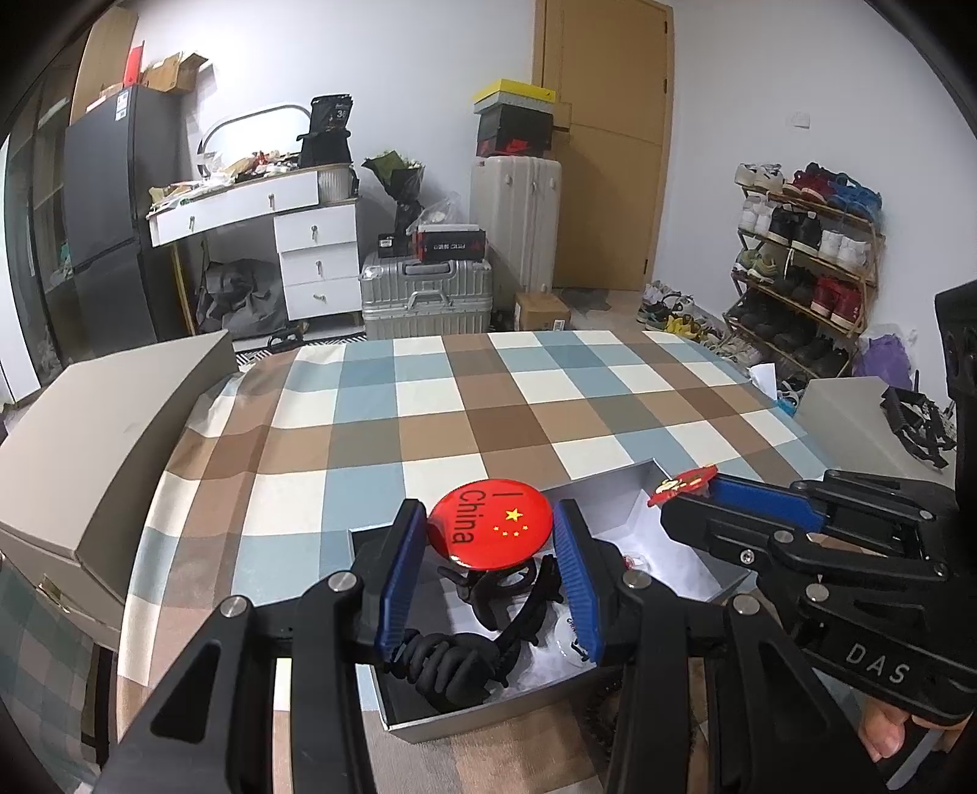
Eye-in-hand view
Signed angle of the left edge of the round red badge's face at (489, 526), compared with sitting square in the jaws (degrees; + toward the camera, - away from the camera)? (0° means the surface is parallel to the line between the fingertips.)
-6
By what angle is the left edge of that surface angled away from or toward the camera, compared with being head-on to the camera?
6° away.
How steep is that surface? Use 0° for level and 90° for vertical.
8°.
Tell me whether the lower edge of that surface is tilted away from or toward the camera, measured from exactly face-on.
Toward.
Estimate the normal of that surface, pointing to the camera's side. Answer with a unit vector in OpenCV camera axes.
(-0.09, -0.82, -0.56)
